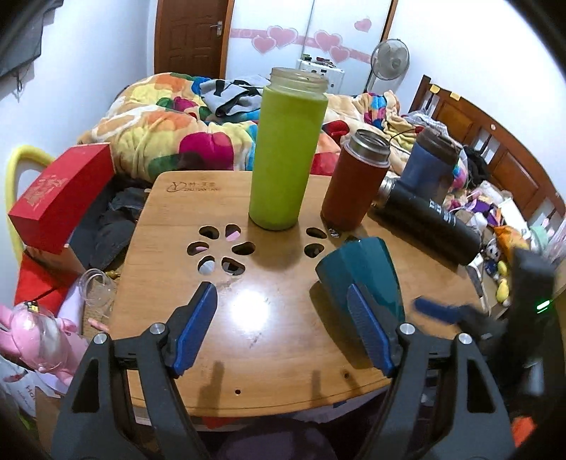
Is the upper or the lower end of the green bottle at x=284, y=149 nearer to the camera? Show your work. Ends: upper x=299, y=70; lower x=270, y=230
Axis, lower to upper (right, down, forward): (0.15, -0.67, -0.72)
Result: The upper end
